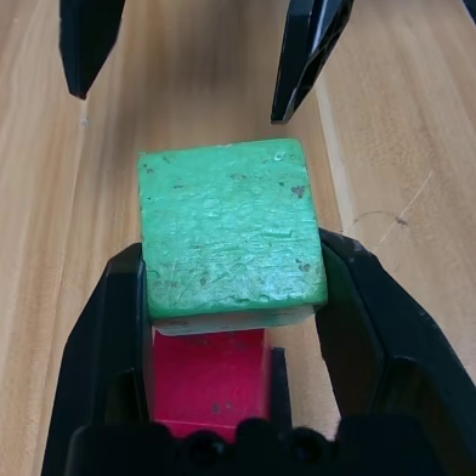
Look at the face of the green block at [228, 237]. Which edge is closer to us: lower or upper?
The lower edge
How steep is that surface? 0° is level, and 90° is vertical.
15°
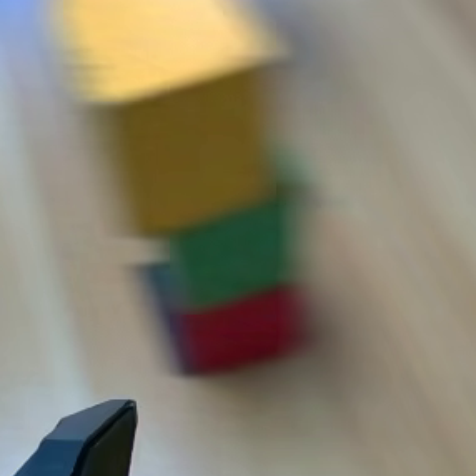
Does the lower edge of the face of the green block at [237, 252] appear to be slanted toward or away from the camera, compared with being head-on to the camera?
Away
